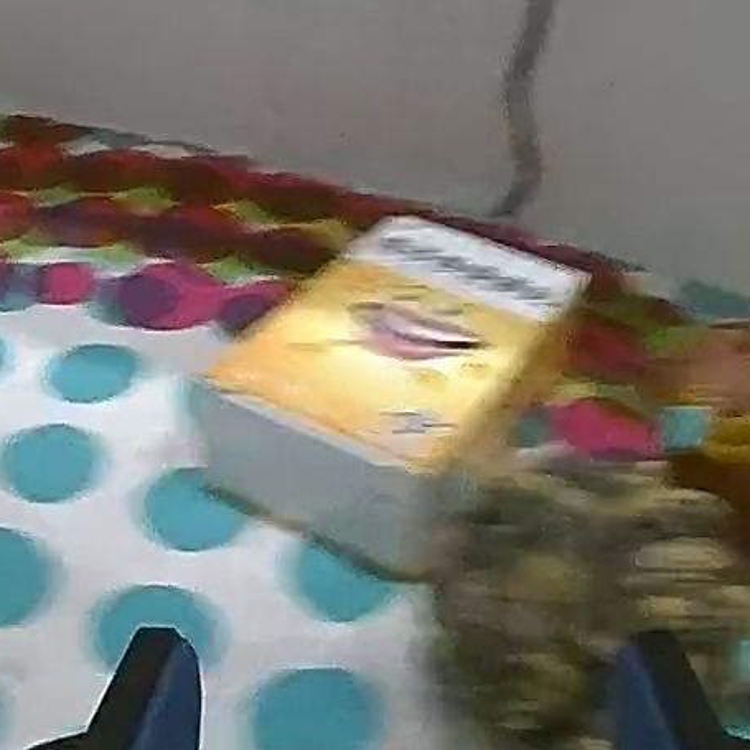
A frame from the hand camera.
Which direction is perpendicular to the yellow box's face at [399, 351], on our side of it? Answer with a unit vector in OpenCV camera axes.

(0.07, -0.79, -0.61)

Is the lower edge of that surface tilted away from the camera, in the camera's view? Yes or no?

no

